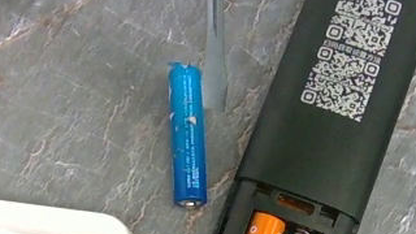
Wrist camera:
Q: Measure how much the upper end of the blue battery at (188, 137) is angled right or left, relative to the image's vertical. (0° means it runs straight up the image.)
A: left by 3°
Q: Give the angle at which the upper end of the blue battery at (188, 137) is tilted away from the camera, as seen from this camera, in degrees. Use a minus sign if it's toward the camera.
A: 24
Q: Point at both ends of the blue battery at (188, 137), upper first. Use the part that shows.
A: (183, 62) and (192, 207)
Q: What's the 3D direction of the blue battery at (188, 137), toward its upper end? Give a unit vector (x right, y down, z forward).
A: x=-0.05, y=-0.90, z=0.44
